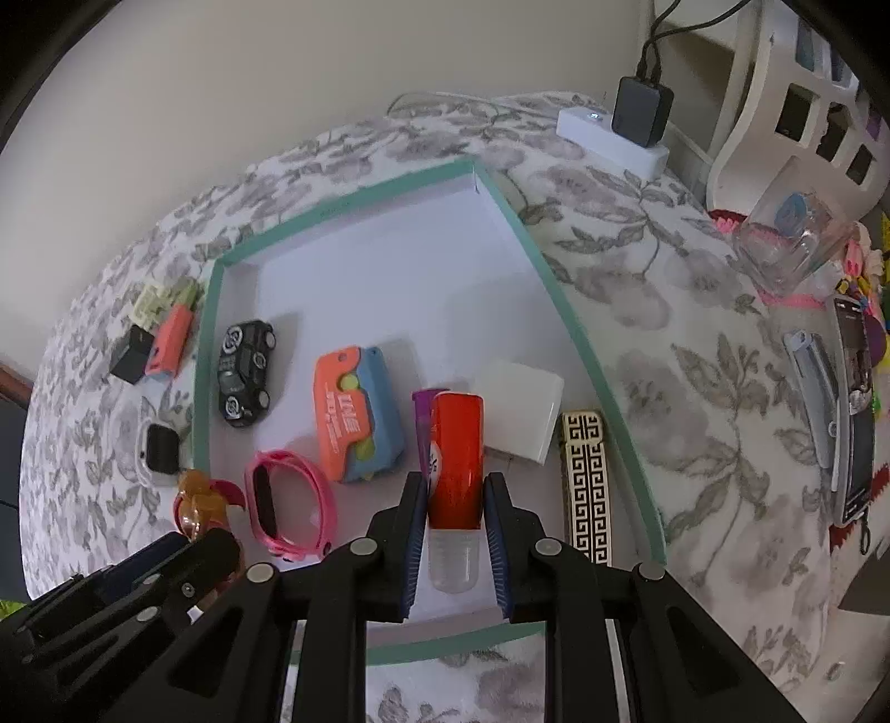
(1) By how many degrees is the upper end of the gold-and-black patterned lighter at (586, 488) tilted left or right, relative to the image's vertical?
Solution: 5 degrees left.
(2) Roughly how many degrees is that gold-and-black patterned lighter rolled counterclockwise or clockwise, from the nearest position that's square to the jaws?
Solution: 2 degrees counterclockwise.
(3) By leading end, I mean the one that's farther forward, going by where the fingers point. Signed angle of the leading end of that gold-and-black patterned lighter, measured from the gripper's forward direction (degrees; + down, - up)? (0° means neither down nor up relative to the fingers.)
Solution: -54
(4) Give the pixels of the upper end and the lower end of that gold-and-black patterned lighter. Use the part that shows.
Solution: (577, 410) and (590, 566)
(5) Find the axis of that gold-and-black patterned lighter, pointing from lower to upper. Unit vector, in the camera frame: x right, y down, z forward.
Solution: (-0.02, -0.90, 0.44)
